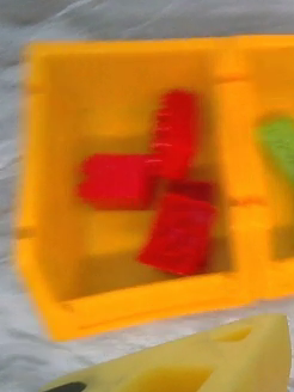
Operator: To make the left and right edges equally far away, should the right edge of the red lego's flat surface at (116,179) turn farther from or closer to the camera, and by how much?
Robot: Turn it 15° farther from the camera
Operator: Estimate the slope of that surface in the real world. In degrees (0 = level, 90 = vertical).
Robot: 3°
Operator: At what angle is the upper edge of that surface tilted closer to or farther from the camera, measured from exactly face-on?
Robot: 18° farther from the camera
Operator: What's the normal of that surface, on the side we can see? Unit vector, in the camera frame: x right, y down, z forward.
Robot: (-0.20, -0.27, -0.94)
